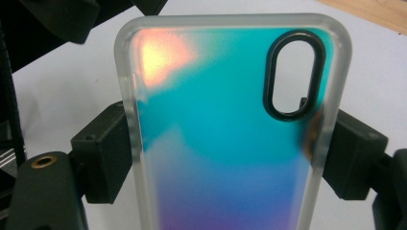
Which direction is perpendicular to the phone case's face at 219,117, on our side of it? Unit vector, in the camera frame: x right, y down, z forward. [-0.06, 0.34, -0.94]
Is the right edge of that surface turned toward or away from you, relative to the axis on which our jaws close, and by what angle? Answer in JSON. {"direction": "toward", "degrees": 4}
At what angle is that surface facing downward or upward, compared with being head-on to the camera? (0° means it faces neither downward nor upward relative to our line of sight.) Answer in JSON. {"direction": "down", "degrees": 21}
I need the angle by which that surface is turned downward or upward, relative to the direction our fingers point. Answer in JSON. {"direction": "down", "degrees": 3}
